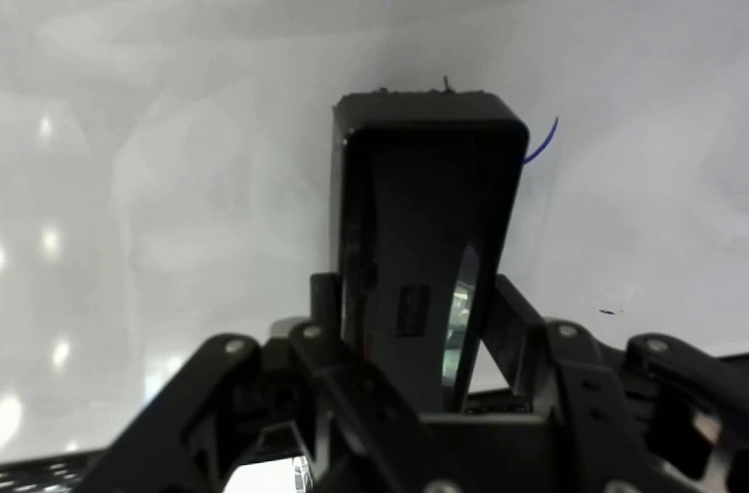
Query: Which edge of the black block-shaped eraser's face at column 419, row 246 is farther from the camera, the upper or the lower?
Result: the lower edge
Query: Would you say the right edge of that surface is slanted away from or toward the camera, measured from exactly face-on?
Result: away from the camera
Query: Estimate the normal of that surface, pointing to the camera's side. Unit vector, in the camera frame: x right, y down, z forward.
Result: (0.16, 0.47, -0.87)
